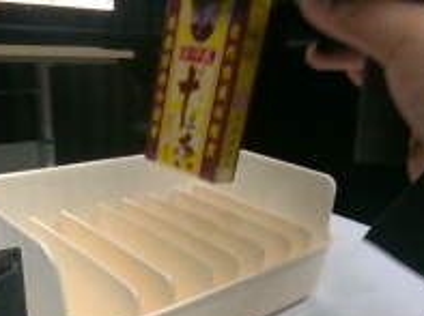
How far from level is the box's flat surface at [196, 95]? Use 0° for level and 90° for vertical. 81 degrees
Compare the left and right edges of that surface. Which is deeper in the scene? The left edge
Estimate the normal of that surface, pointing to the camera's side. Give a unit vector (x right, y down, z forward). (-0.66, -0.06, -0.75)
